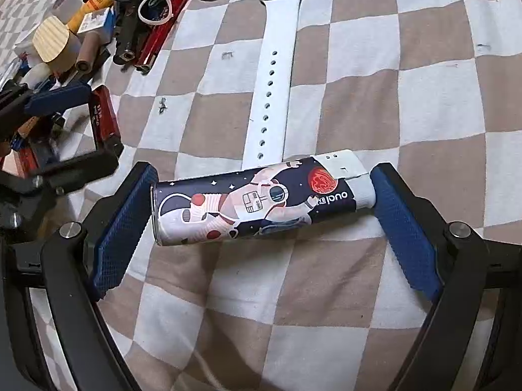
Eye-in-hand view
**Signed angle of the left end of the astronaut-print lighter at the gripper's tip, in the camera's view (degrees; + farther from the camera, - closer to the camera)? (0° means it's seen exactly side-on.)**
-5

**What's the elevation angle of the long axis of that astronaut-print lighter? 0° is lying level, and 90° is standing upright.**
26 degrees

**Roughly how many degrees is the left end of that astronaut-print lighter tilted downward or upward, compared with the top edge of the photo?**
Downward by 11 degrees

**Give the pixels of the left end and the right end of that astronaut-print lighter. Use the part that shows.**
(151,217) and (370,173)

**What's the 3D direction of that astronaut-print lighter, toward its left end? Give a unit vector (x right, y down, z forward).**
x=-0.98, y=0.20, z=-0.08

